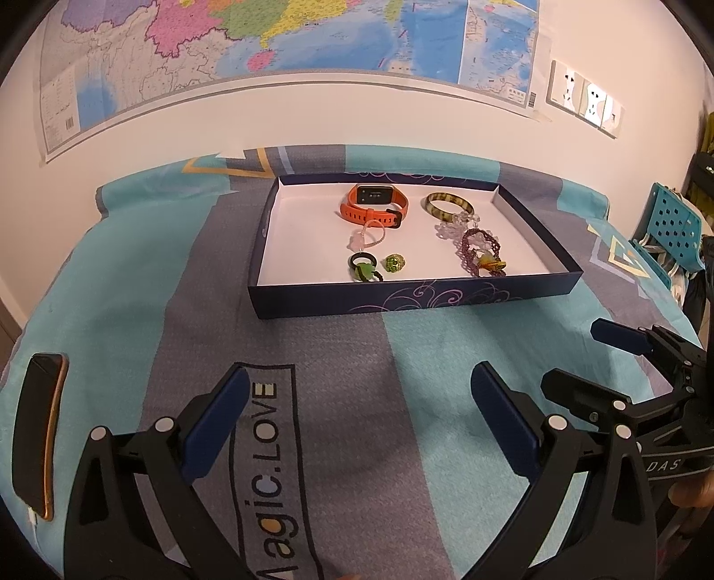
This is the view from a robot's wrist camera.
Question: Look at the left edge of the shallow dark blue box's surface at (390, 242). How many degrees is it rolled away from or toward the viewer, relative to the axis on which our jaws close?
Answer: toward by 3 degrees

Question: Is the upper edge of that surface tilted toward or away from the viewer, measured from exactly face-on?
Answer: away

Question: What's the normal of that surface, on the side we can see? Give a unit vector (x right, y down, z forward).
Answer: x=0.06, y=-0.69, z=-0.72

